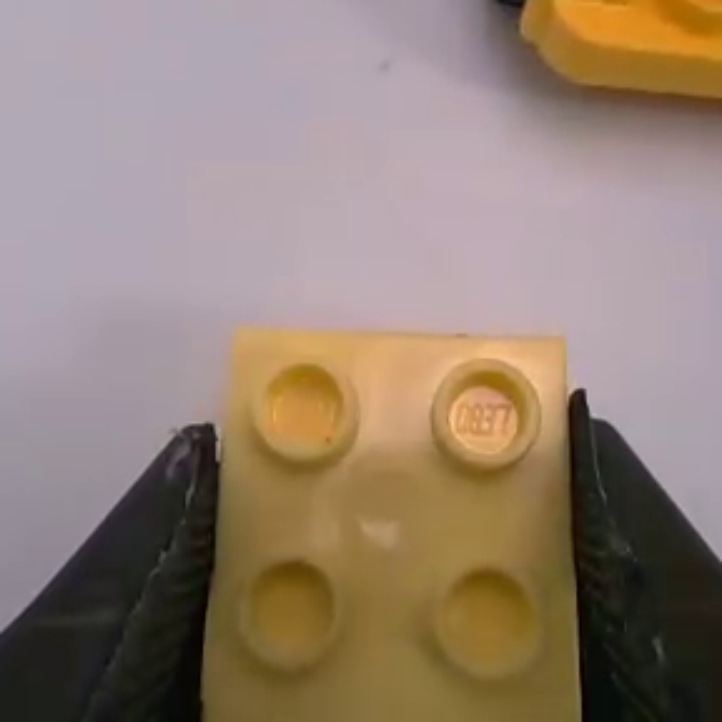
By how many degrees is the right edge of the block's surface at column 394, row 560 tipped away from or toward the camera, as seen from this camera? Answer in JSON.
{"direction": "toward", "degrees": 2}
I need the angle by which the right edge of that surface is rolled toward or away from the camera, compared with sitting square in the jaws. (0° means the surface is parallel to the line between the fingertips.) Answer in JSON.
{"direction": "toward", "degrees": 3}
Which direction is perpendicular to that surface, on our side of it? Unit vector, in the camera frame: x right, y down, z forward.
x=-0.06, y=-0.17, z=-0.98
